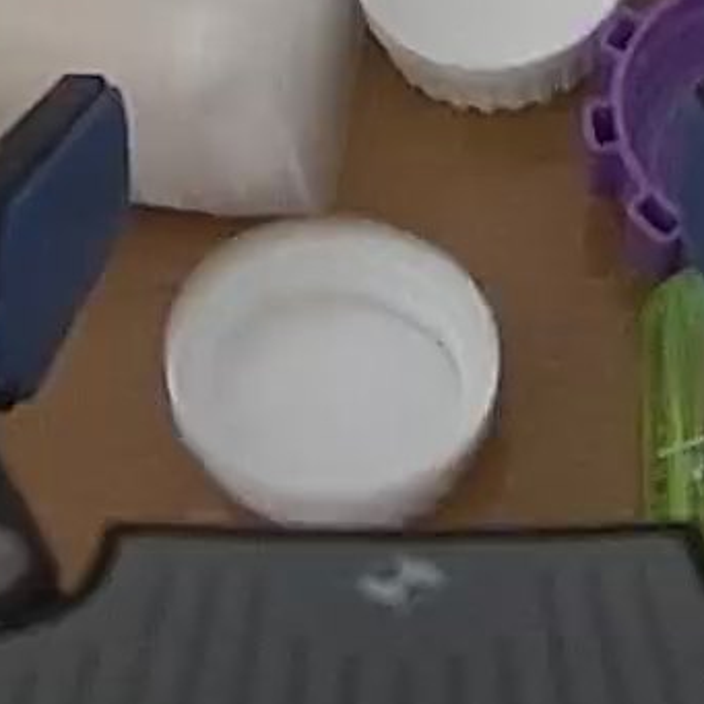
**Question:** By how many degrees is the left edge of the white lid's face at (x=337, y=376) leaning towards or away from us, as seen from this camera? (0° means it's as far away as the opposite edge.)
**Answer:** away from us by 7 degrees

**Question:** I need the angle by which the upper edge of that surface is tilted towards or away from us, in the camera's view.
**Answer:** away from us by 18 degrees

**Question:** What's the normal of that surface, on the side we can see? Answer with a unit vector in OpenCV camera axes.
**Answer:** [-0.10, -0.32, -0.94]

